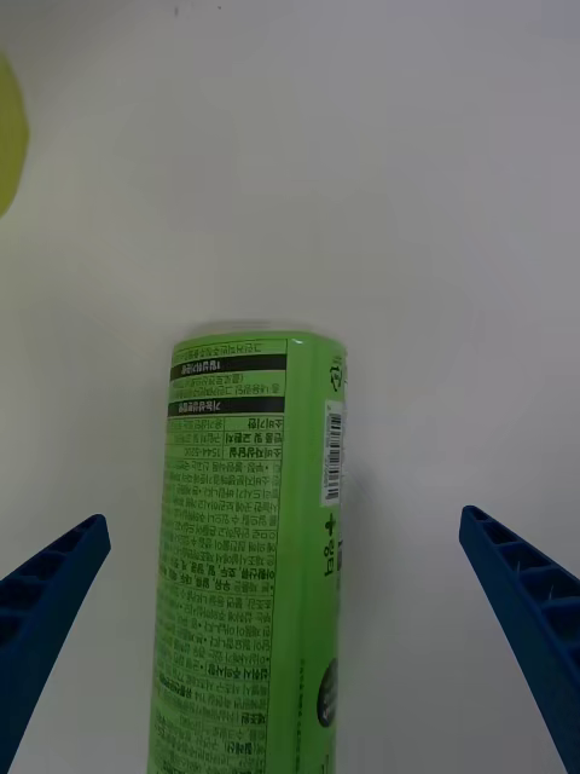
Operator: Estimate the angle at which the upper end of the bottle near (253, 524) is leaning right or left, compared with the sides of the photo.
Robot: 3 deg right
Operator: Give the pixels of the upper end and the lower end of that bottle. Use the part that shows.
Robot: (264, 327) and (238, 773)
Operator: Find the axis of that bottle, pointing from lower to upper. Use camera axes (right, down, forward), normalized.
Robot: x=0.05, y=-0.99, z=0.11
